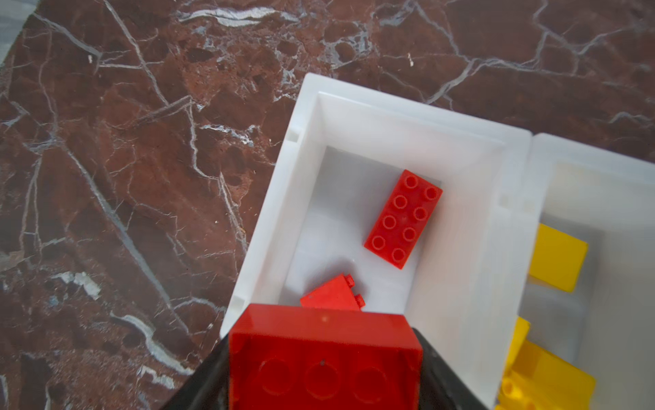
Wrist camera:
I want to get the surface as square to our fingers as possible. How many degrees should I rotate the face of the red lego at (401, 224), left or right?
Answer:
turn it right by 5°
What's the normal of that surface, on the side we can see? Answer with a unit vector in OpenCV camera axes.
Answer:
[-0.03, -0.08, -1.00]
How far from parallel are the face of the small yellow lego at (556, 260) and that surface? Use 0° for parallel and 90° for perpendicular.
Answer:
3°
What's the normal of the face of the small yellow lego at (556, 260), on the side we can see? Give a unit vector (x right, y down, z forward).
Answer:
[-0.08, -0.10, -0.99]
